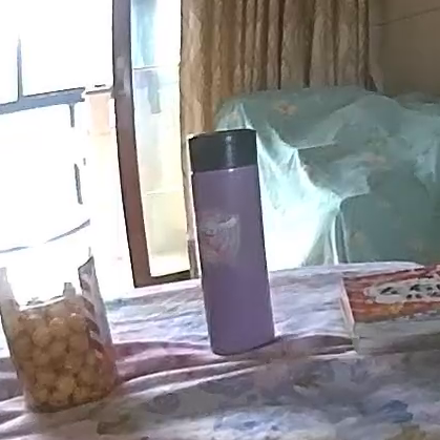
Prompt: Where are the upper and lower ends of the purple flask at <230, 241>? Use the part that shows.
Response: <223, 130> and <242, 352>

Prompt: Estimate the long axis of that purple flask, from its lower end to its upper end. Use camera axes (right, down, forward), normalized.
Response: [-0.10, -0.99, -0.09]

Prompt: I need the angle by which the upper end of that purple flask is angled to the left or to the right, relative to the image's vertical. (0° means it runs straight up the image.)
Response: Left by 5°

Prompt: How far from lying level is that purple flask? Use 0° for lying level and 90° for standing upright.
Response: 86°

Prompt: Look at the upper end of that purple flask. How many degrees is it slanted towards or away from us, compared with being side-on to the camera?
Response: Towards by 8°

